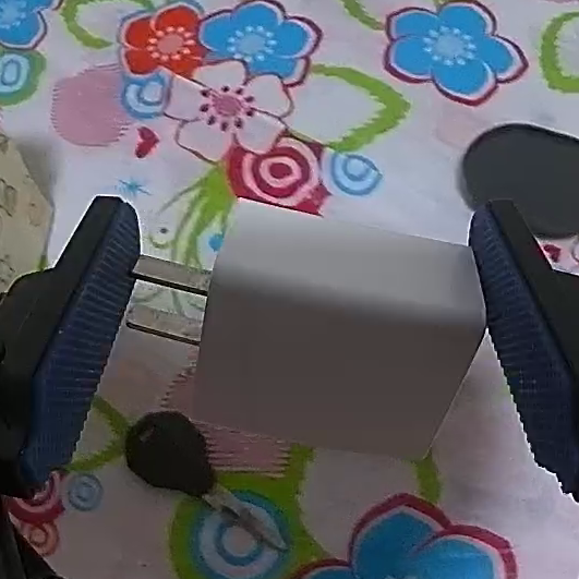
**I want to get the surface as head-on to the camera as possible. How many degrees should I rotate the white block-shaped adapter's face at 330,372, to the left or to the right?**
turn it to the right by 5 deg

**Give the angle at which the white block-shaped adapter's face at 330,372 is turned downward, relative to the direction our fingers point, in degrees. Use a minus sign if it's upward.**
3

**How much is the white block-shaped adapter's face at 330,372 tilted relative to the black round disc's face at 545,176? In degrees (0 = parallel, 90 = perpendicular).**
62 deg

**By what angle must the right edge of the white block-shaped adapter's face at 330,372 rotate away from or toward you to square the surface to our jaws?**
turn it away from me by 6 deg

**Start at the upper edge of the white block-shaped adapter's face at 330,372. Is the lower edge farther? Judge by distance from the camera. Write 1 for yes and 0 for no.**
1

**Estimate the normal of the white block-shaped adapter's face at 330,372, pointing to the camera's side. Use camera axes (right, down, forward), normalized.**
(-0.11, 0.62, -0.77)

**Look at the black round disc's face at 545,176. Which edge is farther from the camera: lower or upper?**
the upper edge

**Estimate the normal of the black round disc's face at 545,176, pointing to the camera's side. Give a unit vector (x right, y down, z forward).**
(-0.15, -0.40, -0.91)

